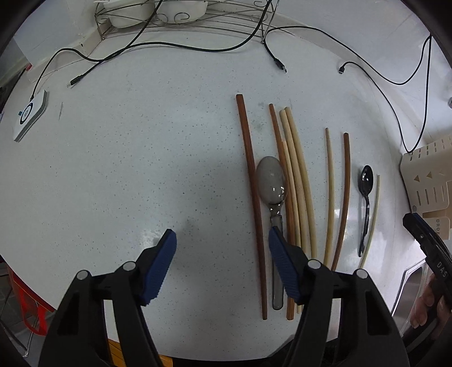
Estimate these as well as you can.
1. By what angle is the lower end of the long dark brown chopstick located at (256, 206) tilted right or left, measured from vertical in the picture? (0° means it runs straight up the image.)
Right by 6 degrees
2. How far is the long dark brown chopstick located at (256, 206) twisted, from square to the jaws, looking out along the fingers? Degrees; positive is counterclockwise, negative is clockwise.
7
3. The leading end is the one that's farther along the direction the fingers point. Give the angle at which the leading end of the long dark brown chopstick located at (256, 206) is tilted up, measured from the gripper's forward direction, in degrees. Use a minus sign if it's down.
67
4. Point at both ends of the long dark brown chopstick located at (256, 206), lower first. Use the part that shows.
(264, 319) and (238, 94)
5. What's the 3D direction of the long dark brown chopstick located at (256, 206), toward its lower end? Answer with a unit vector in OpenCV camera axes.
[0.11, 0.98, -0.17]
